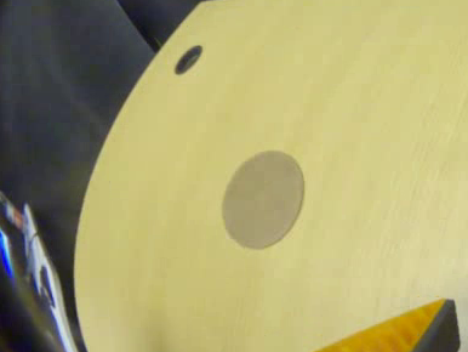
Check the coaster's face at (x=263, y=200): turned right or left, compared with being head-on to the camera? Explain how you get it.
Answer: Normal (right, down, forward): [-0.63, -0.51, -0.59]
Result: Left
